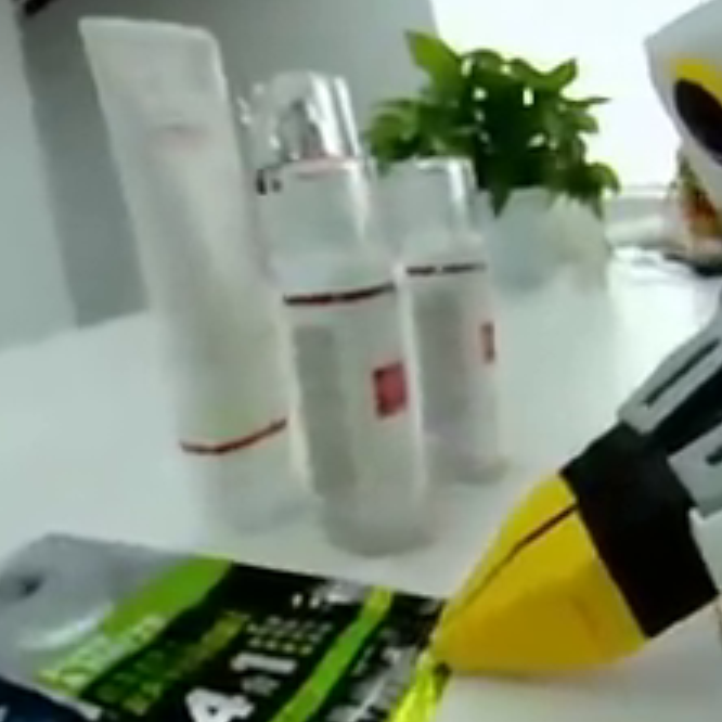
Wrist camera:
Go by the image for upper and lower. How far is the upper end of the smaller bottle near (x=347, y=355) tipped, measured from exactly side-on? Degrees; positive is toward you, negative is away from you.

7

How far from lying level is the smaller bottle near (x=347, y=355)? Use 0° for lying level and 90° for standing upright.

84 deg

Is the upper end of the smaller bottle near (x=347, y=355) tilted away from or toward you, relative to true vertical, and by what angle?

5 deg away from me

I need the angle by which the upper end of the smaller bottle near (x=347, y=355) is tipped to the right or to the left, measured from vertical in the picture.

9 deg to the left

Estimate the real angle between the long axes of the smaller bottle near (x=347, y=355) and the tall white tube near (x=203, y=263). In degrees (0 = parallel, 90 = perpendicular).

0 deg

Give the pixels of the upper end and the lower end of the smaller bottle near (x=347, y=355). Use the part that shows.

(x=309, y=159) and (x=375, y=553)

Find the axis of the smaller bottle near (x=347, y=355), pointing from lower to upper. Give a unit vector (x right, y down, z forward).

(-0.15, -0.98, -0.12)

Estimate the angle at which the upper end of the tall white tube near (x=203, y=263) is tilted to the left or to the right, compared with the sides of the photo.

12 deg to the left

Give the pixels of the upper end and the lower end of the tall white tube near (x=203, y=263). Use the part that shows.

(x=144, y=6) and (x=254, y=525)

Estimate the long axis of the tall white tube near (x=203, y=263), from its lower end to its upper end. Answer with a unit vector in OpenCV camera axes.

(-0.15, -0.98, -0.12)

